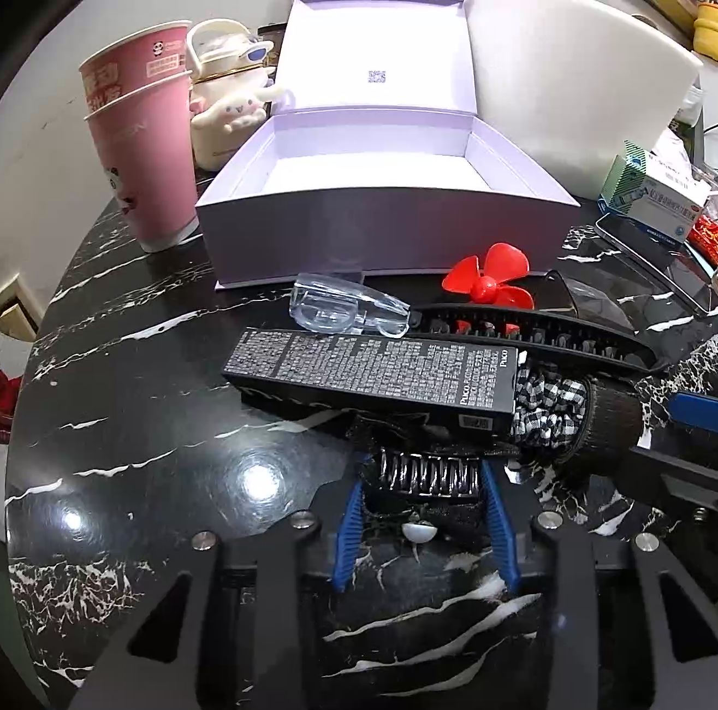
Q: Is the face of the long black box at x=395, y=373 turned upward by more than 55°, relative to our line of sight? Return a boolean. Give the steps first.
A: Normal (right, down, forward): x=-0.27, y=-0.59, z=-0.76
Result: false
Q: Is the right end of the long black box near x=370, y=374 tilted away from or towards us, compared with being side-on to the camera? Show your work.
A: Ends: right x=516, y=391; left x=225, y=357
Axis, left to right (right, down, forward): x=0.91, y=0.09, z=-0.40
Result: towards us
